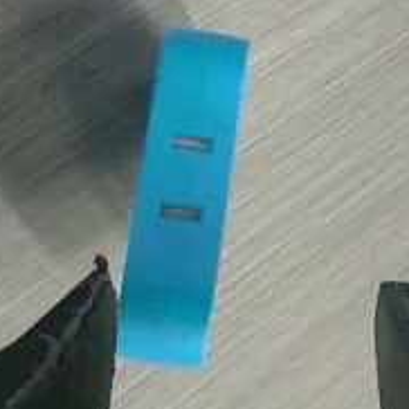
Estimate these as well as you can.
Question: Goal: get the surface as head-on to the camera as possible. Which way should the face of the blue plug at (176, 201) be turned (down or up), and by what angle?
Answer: Turn it 9° down

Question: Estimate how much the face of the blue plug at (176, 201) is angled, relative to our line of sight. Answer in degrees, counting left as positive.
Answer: -3

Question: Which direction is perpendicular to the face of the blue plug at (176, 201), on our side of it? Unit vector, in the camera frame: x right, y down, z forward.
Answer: (0.09, -0.15, -0.99)

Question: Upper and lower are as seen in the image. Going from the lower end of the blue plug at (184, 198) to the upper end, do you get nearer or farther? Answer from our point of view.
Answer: Farther

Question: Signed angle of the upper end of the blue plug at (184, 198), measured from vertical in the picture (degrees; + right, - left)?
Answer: 8

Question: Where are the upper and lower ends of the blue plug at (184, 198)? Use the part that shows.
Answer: (207, 30) and (162, 367)

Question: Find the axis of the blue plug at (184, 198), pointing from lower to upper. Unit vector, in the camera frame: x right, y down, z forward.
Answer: (0.12, -0.98, 0.15)

